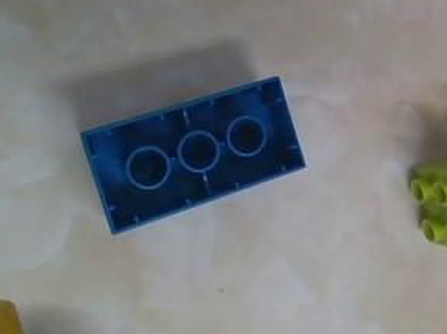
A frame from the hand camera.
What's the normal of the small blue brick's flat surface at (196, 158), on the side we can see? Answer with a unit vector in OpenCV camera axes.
(0.19, -0.01, -0.98)
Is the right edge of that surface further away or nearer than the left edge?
Further away.
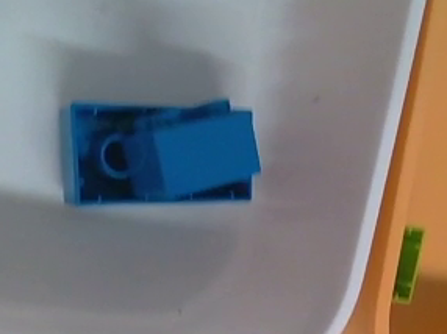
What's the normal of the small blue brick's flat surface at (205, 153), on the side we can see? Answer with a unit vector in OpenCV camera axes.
(0.44, -0.01, -0.90)
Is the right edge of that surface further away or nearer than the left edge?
Further away.
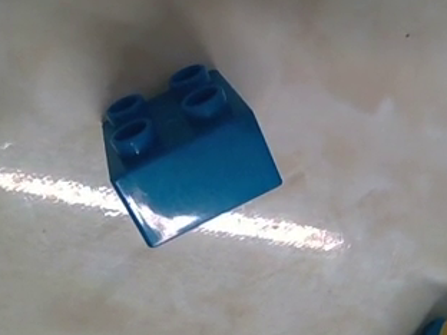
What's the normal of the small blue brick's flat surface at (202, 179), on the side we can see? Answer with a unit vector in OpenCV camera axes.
(0.23, 0.41, -0.88)
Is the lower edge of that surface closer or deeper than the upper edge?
Deeper.
